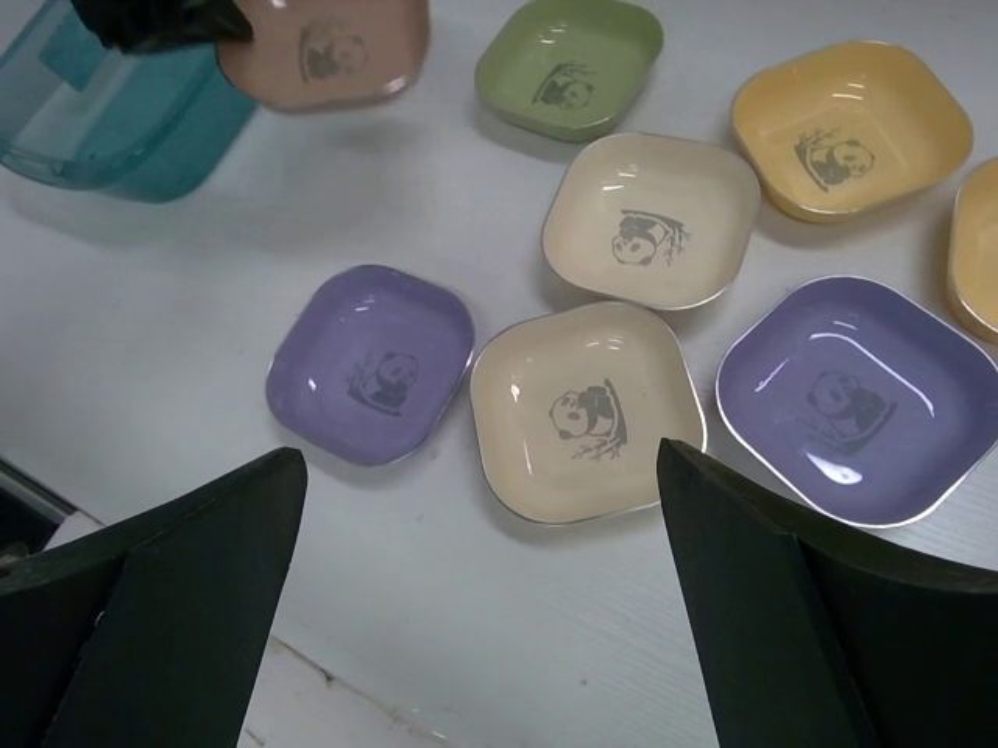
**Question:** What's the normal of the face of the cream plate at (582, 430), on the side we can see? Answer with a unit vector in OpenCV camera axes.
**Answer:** [-0.20, -0.37, -0.91]

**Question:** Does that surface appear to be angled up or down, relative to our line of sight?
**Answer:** up

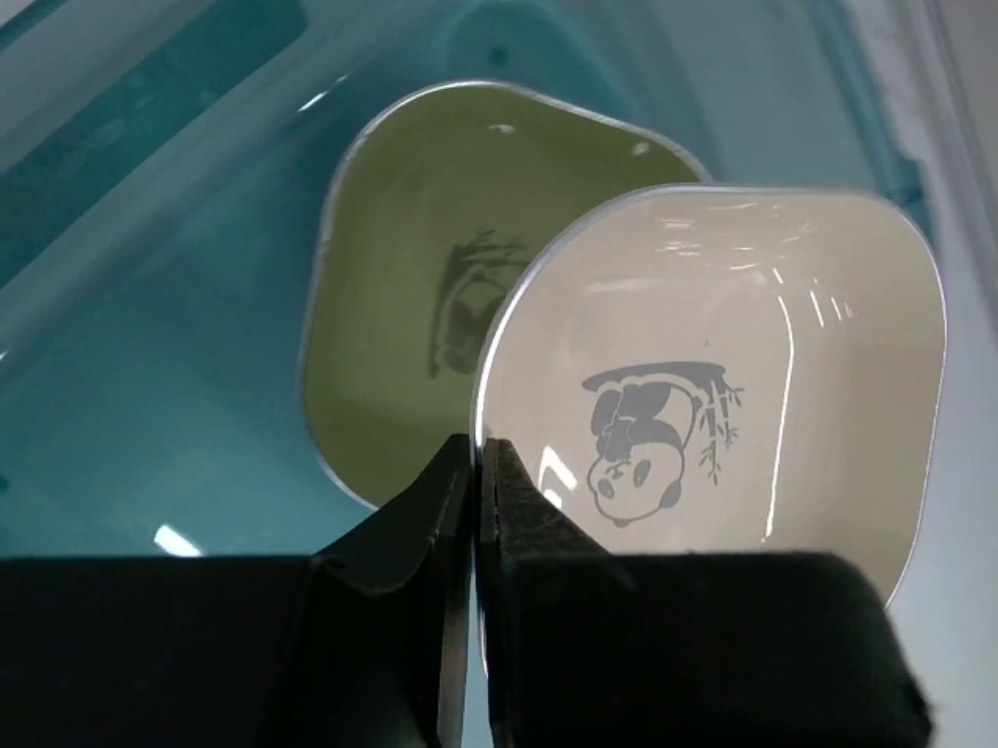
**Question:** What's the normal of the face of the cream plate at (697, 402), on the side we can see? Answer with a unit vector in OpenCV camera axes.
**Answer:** [0.24, 0.21, -0.95]

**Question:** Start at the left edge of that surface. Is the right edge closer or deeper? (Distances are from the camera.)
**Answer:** deeper

